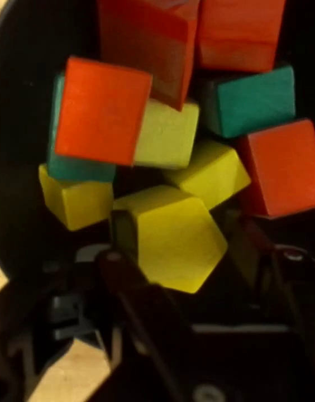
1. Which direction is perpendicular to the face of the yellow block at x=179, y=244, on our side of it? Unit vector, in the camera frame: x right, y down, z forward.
[0.36, 0.20, -0.91]
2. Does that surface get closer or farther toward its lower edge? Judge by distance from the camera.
farther
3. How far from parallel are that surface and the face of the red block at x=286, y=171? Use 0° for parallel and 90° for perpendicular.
14 deg
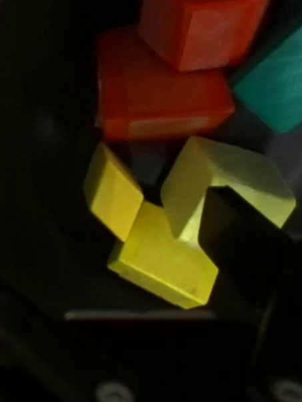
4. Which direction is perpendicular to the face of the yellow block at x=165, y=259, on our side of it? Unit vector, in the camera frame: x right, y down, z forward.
[0.19, -0.31, -0.93]
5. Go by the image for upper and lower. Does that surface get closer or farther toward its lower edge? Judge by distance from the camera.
closer
